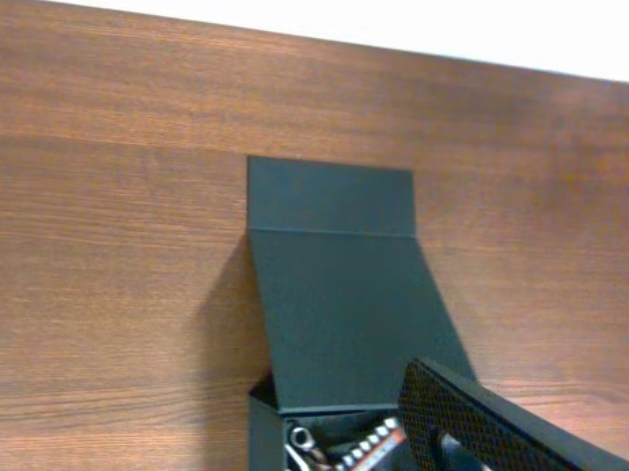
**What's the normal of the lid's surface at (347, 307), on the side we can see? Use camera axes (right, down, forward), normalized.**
(0.38, -0.57, -0.73)

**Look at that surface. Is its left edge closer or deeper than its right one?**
closer

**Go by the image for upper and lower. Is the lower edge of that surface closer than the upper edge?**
yes

